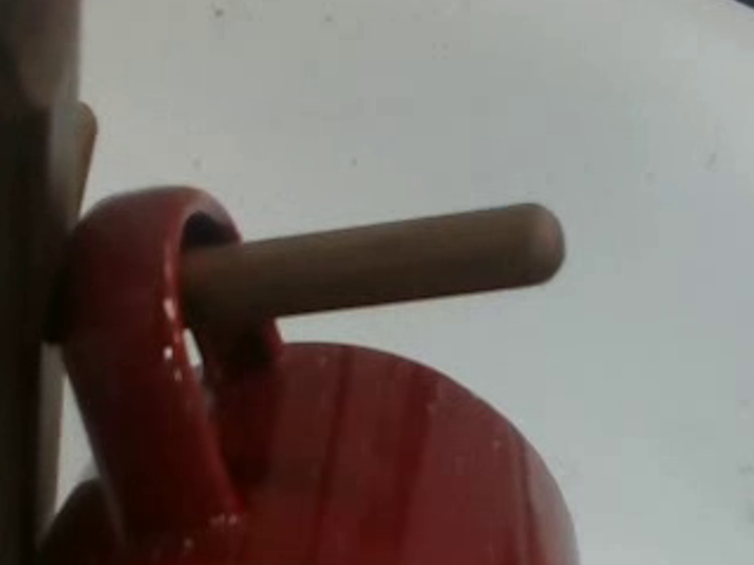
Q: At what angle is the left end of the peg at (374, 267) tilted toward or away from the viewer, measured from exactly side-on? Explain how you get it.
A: Ends: left (182, 292); right (564, 242)
Axis, right to left (right, down, forward): (-0.95, 0.12, 0.29)
Result: away by 17°
